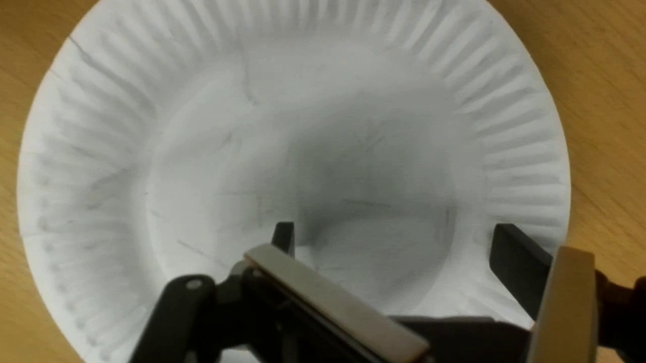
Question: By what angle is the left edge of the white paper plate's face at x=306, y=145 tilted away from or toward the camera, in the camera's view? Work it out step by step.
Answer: Normal (right, down, forward): [-0.01, 0.19, -0.98]
Result: Away from the camera by 3°

